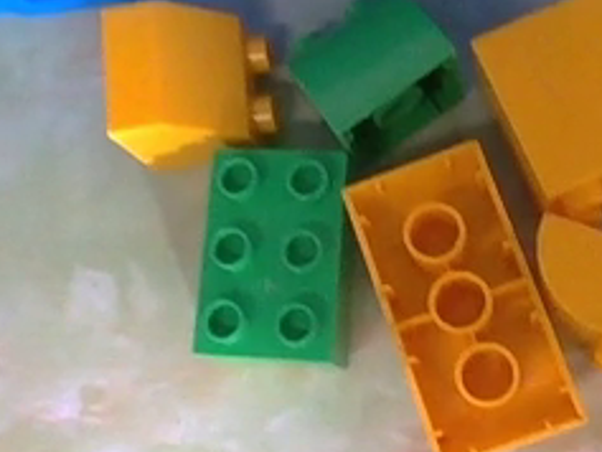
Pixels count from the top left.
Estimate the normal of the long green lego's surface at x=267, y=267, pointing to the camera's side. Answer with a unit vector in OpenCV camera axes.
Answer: (-0.21, -0.22, -0.95)
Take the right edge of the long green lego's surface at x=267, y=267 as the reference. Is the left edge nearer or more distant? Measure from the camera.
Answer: more distant
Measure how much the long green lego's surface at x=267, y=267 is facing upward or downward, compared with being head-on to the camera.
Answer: up by 11°
